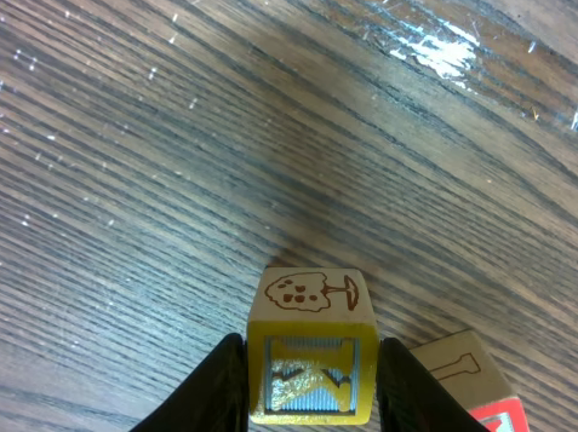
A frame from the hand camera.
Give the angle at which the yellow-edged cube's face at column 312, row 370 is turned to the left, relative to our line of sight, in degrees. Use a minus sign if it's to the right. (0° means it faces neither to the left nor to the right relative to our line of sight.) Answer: 0
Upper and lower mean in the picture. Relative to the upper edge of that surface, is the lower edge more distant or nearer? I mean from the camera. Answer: more distant
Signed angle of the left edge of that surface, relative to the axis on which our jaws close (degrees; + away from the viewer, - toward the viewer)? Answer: -2
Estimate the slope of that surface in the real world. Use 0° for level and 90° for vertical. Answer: 6°
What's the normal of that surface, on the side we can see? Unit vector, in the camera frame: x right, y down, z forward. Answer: (-0.05, 0.16, -0.98)
